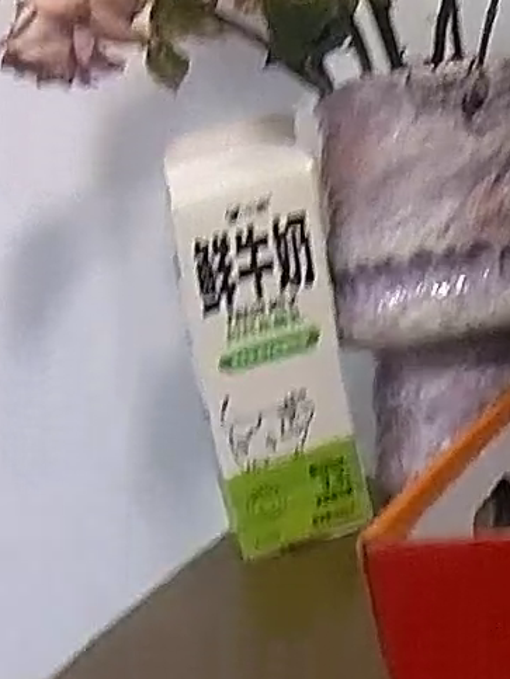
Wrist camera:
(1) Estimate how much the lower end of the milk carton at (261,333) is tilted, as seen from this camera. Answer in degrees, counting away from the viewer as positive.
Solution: 3
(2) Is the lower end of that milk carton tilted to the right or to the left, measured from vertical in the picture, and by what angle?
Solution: 9 degrees right
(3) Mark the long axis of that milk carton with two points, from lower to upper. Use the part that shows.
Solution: (303,546) and (235,121)
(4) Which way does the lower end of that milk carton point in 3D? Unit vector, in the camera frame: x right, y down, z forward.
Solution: (0.22, 0.97, 0.06)
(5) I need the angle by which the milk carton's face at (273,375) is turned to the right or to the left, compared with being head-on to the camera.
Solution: 7 degrees right
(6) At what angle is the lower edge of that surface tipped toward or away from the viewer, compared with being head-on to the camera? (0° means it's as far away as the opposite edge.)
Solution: 4 degrees away
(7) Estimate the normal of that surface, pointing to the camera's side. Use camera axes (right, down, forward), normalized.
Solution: (0.10, 0.04, -0.99)
